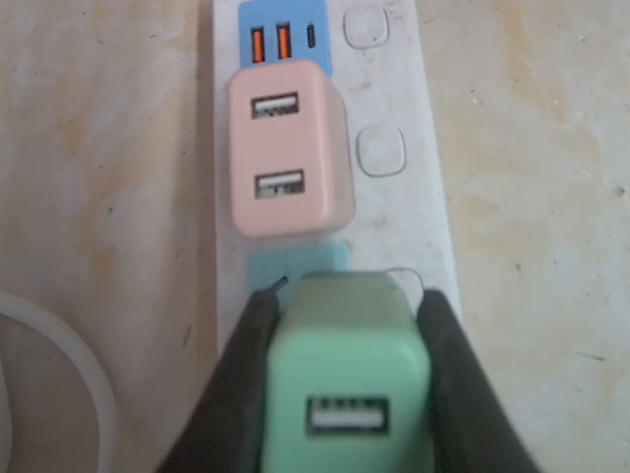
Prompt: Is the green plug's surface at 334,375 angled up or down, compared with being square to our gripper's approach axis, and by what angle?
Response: 36 deg up

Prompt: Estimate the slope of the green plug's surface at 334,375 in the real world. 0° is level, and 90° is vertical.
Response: 13 deg

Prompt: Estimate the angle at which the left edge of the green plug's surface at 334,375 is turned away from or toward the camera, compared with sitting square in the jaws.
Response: 1 deg toward

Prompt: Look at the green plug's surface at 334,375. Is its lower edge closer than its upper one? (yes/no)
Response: no

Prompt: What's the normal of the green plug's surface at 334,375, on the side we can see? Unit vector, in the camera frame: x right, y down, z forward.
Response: (-0.05, 0.19, -0.98)

